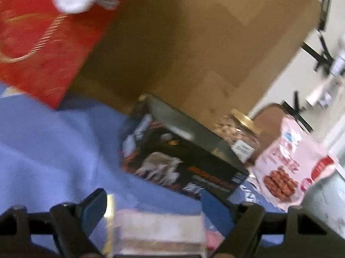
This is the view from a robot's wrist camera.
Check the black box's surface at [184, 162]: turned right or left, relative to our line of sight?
right

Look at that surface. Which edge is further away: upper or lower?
lower

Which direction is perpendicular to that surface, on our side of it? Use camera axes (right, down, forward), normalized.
x=0.24, y=0.45, z=-0.86

